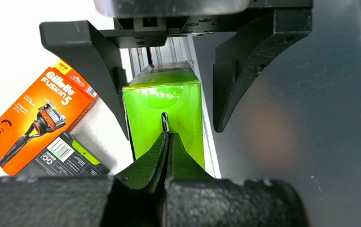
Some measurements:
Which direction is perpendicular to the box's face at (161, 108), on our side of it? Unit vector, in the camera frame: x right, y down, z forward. x=0.05, y=0.21, z=-0.98
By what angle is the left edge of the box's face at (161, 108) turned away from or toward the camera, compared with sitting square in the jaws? 4° toward
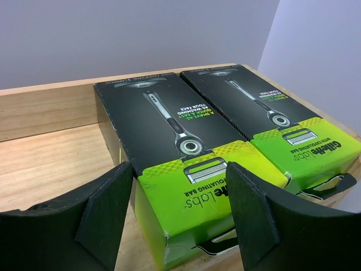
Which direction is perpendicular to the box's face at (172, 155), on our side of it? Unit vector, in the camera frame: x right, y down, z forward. x=0.10, y=-0.77, z=-0.63
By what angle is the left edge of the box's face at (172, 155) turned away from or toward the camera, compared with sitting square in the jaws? 5° toward
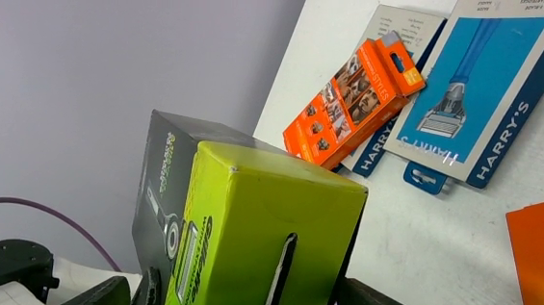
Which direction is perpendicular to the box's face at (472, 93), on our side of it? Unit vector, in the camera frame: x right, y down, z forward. x=-0.80, y=-0.28, z=-0.54
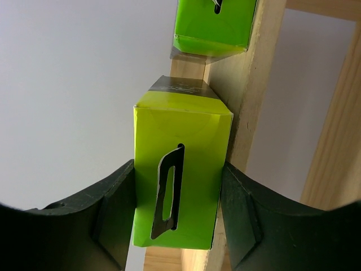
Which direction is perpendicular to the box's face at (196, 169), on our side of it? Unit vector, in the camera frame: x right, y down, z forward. x=0.02, y=0.30, z=-0.95
